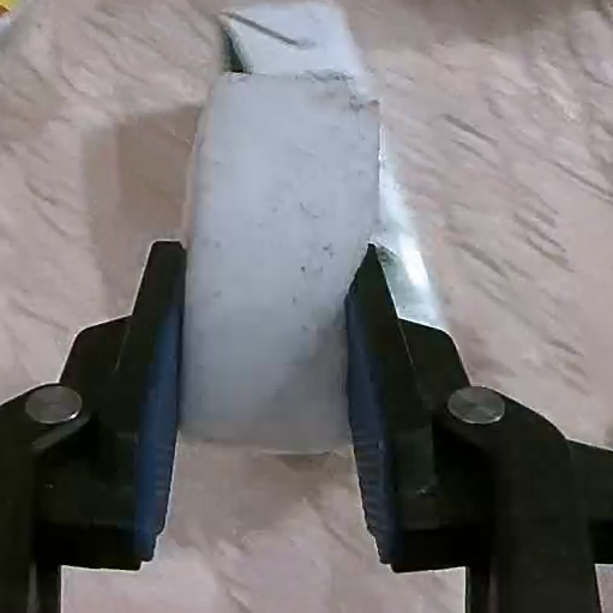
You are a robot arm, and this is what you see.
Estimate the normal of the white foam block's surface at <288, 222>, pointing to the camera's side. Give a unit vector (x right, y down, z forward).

(0.31, -0.18, -0.94)

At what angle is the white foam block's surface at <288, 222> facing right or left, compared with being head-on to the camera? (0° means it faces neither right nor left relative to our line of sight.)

17° right

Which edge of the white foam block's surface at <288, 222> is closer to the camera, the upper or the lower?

the lower edge

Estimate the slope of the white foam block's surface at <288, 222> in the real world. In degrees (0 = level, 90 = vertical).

9°

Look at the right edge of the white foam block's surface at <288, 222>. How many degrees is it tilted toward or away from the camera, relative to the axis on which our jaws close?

14° away from the camera

